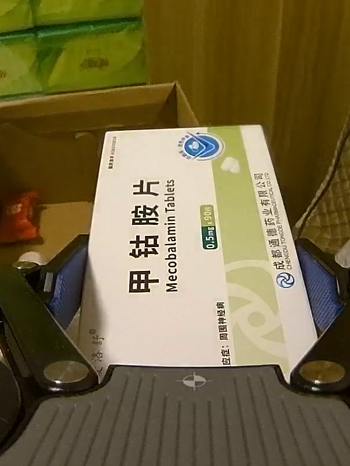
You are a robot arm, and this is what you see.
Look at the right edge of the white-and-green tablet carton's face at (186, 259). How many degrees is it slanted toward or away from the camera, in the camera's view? 2° toward the camera
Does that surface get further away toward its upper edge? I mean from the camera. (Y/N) Y
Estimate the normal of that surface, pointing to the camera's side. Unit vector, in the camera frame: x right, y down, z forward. x=-0.05, y=-0.63, z=-0.77
